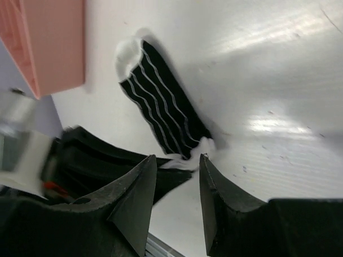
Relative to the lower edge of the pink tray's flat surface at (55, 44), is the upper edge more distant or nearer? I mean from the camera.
nearer
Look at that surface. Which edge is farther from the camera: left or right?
right
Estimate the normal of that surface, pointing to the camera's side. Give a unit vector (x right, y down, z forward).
x=0.67, y=0.65, z=-0.36
